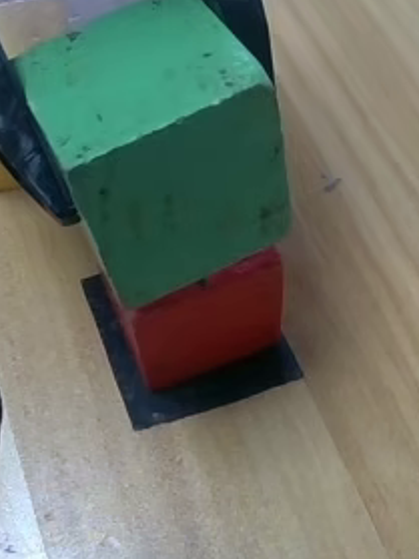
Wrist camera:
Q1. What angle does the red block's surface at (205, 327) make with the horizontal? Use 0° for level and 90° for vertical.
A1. 90°

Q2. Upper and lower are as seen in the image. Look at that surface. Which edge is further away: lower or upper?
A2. Lower

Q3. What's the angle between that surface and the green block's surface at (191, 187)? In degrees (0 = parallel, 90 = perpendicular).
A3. 12°

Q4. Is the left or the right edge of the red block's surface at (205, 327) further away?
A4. Right

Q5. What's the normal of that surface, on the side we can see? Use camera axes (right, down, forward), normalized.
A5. (0.37, 0.76, -0.54)

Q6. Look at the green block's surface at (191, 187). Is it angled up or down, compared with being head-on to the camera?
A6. Down

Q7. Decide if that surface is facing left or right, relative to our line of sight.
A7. Right

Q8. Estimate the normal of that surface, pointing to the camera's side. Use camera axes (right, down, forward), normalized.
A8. (0.38, 0.62, -0.69)

